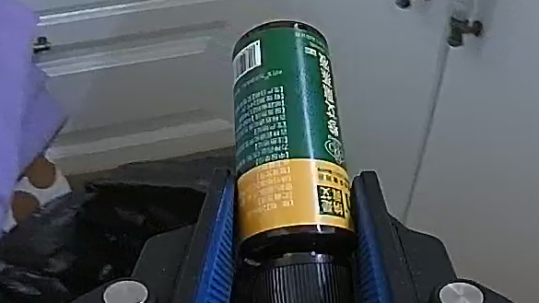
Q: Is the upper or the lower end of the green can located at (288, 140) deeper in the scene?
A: The upper end
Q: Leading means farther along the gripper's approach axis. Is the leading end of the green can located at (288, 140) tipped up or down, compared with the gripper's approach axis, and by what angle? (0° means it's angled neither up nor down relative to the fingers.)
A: Up by 39°
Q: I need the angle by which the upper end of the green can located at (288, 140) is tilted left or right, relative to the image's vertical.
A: Left by 8°
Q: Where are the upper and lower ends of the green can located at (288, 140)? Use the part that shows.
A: (272, 22) and (304, 257)
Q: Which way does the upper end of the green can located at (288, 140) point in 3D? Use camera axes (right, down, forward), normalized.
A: [-0.10, -0.89, 0.45]
